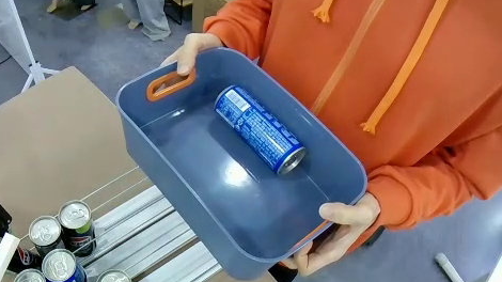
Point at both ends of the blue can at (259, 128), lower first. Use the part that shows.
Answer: (293, 168) and (223, 90)
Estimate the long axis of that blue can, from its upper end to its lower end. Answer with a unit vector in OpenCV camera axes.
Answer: x=0.62, y=0.72, z=-0.31
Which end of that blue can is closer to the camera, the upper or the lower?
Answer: the lower end
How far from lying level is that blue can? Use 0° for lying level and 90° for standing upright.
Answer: 5 degrees
